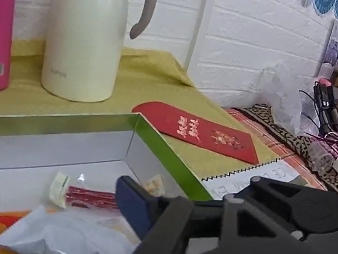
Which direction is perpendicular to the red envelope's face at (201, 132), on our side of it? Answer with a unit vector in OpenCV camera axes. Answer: (0.31, -0.83, -0.47)
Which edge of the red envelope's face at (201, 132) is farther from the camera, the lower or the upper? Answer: The upper edge
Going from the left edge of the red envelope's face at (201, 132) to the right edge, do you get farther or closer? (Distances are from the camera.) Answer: Farther
